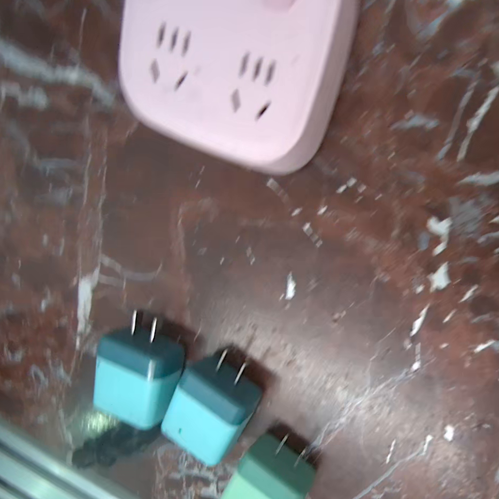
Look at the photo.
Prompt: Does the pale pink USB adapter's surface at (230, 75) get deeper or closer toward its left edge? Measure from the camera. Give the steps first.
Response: Normal (right, down, forward): (-0.47, 0.04, -0.88)
Result: Deeper.

